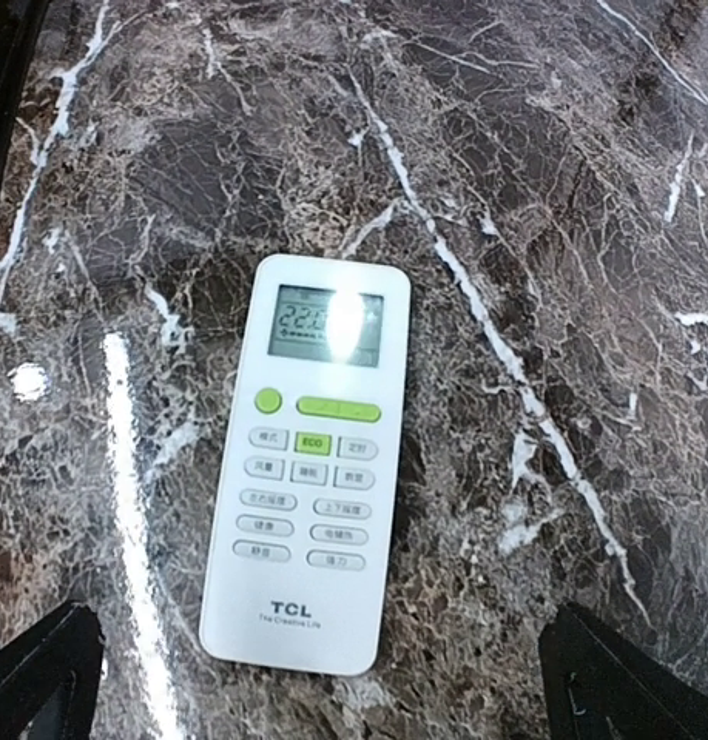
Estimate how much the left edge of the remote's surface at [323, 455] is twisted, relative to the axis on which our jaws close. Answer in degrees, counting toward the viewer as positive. 1
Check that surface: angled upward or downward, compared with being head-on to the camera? Up
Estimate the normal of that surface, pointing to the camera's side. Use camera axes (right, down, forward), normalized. x=0.07, y=-0.31, z=-0.95
